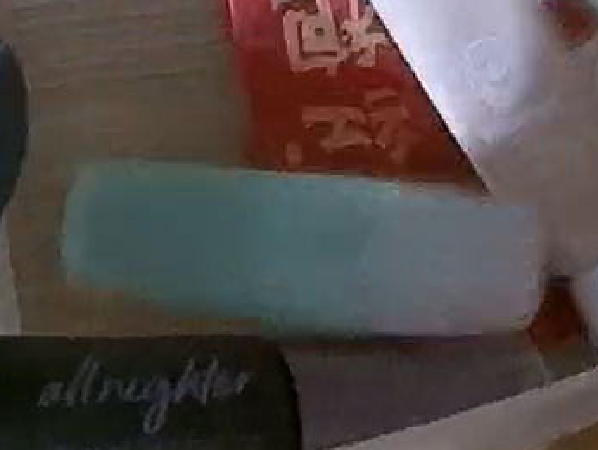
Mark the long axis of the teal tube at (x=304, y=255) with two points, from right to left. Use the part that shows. (x=549, y=275) and (x=62, y=218)
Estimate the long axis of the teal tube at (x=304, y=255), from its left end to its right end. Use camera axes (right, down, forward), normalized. x=0.99, y=0.12, z=0.03
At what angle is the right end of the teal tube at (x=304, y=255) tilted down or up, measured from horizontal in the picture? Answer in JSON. {"direction": "down", "degrees": 7}
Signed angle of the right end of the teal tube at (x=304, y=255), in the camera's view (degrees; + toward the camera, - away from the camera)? -2
